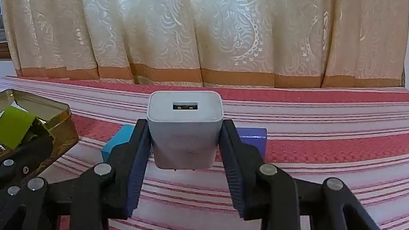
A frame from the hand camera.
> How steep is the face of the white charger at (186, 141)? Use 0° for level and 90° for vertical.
82°
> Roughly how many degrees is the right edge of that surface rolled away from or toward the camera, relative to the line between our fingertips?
0°
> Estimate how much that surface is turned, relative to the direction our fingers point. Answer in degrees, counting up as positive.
-10
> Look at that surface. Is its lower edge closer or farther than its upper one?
farther
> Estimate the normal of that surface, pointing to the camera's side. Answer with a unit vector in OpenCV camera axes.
[0.08, 0.61, -0.79]
